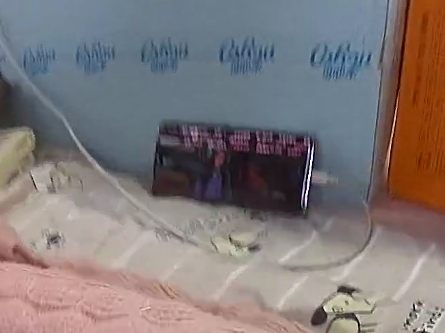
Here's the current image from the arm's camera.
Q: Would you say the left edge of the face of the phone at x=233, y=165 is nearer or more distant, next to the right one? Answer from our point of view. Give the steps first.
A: Normal (right, down, forward): [-0.37, -0.07, -0.93]
Result: More distant.
